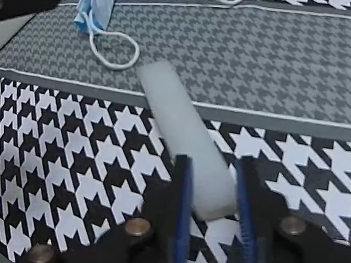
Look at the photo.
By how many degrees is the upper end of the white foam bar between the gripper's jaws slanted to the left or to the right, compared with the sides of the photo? 28 degrees to the left
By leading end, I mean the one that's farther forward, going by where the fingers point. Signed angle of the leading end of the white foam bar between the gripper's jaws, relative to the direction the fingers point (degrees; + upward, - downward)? 27
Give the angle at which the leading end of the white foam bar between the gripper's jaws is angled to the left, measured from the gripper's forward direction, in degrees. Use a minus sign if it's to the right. 28
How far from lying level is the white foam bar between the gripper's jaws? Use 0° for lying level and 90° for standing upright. 1 degree
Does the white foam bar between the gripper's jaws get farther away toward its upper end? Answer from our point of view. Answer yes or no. yes
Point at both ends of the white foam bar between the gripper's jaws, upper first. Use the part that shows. (150, 62) and (232, 214)
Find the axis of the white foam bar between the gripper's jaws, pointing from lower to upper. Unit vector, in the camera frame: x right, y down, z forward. (-0.35, -0.70, 0.62)
